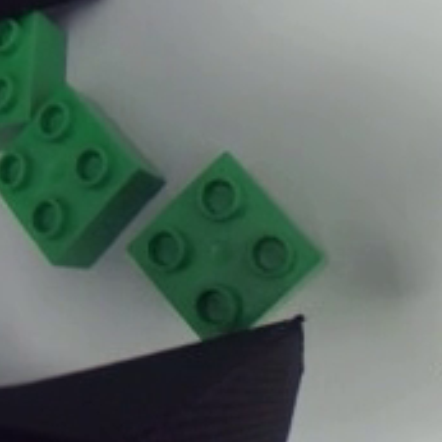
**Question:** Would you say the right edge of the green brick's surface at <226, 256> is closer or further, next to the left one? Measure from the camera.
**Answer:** closer

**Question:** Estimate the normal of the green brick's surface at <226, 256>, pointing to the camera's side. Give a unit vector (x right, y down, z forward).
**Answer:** (-0.26, -0.08, -0.96)

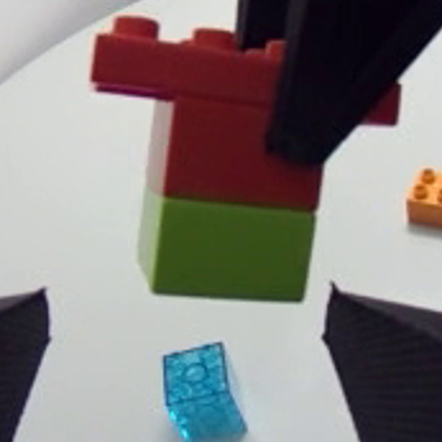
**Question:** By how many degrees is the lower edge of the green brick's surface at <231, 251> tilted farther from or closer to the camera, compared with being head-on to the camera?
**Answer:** 14° farther

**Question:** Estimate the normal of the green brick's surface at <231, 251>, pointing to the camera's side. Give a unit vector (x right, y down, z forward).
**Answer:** (0.19, 0.19, -0.96)

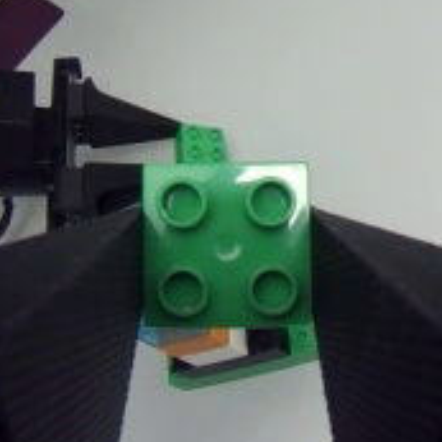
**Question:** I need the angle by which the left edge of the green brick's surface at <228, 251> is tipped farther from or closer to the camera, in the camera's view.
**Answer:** 0°

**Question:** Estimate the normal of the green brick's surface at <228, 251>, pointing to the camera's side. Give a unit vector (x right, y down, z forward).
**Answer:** (-0.01, -0.02, -1.00)

